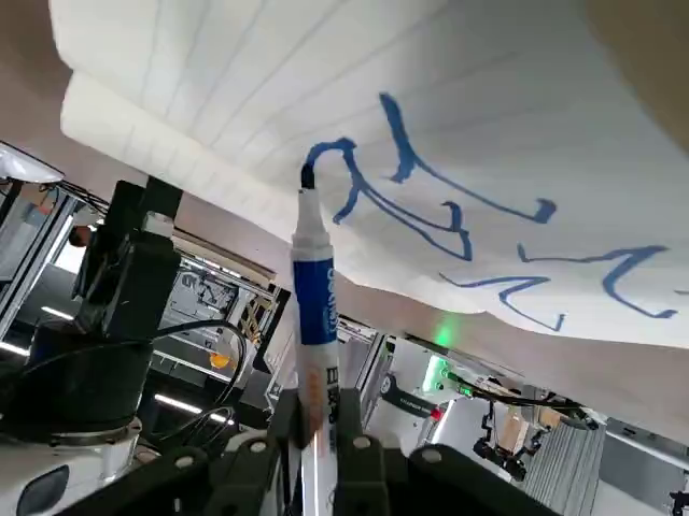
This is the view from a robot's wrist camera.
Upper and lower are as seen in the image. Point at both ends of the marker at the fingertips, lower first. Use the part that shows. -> [325, 514] and [308, 163]
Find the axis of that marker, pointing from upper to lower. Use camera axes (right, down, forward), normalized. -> (0.04, 0.99, 0.14)
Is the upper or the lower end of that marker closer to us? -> the upper end
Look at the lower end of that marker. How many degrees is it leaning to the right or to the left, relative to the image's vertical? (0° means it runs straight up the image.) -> to the right by 3°
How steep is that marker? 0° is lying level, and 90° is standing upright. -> 59°
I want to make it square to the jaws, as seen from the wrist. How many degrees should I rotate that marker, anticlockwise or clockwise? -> turn it clockwise by 2°
